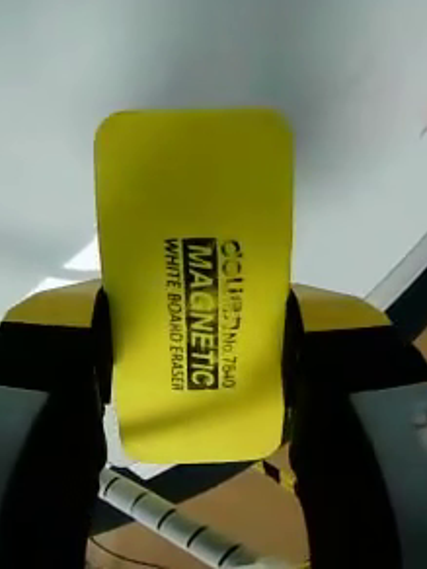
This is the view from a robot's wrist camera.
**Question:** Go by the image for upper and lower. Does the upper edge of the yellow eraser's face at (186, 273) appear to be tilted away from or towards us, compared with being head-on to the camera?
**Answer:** towards us

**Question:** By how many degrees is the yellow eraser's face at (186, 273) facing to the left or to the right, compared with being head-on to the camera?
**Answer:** 0 degrees

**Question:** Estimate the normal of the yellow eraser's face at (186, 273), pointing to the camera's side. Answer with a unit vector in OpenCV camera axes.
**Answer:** [0.06, 0.28, -0.96]

